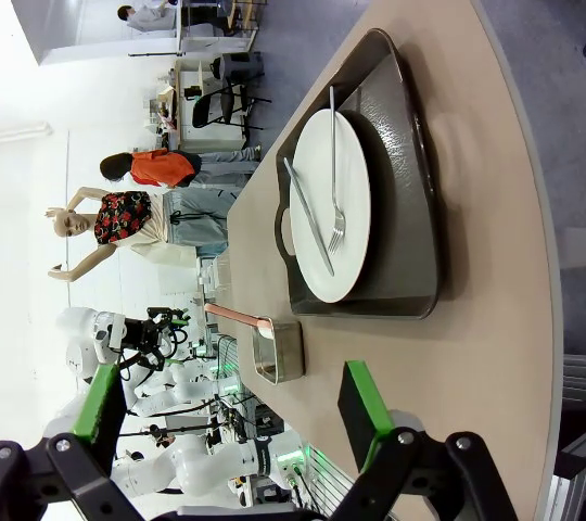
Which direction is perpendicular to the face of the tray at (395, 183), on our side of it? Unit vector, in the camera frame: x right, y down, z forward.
x=-0.91, y=0.05, z=-0.40

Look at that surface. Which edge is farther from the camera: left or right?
the left edge

